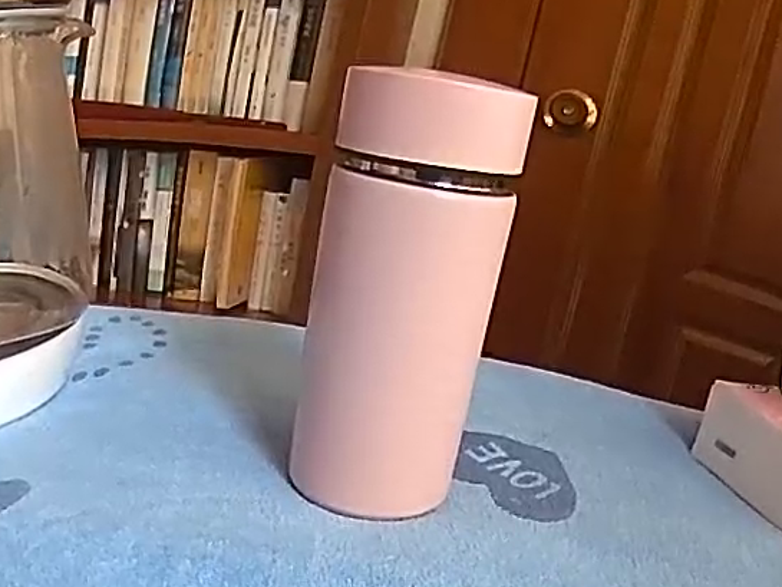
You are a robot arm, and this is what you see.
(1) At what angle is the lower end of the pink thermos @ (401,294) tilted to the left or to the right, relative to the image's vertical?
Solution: 11 deg to the left
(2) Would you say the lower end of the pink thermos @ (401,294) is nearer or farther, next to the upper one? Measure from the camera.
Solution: farther
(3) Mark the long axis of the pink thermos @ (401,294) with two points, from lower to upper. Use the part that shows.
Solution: (361,519) and (446,72)
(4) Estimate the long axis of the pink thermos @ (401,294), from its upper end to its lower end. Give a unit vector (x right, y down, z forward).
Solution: [-0.16, 0.96, 0.25]
